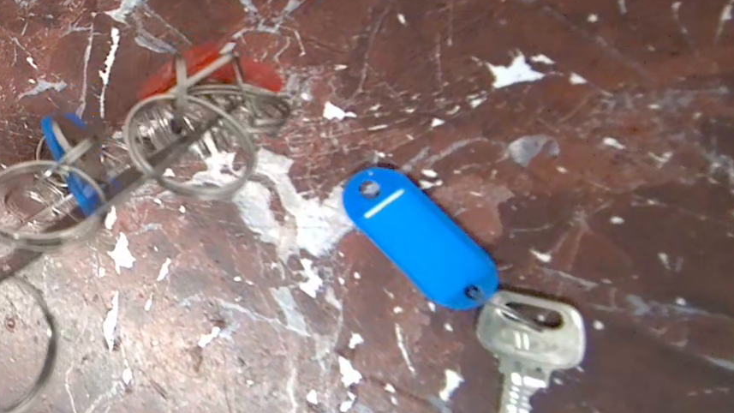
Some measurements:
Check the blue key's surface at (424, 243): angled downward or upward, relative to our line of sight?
Downward

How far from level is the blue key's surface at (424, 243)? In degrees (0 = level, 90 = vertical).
2 degrees

